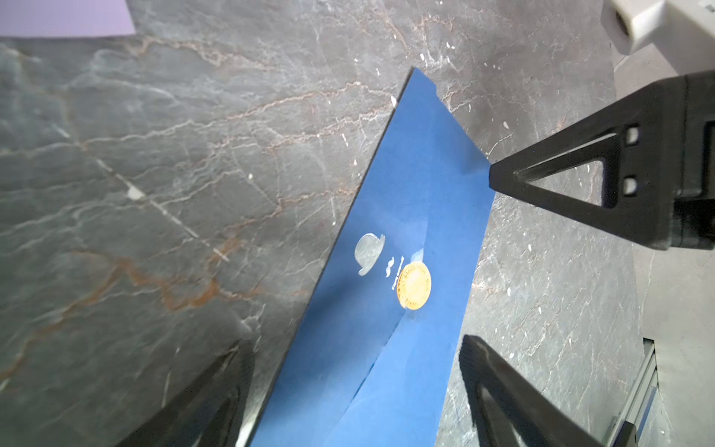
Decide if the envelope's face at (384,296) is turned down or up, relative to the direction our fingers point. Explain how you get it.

Normal (right, down, forward): [0.54, -0.02, -0.84]
Fingers: [0.00, -0.48, 0.88]
Result: up

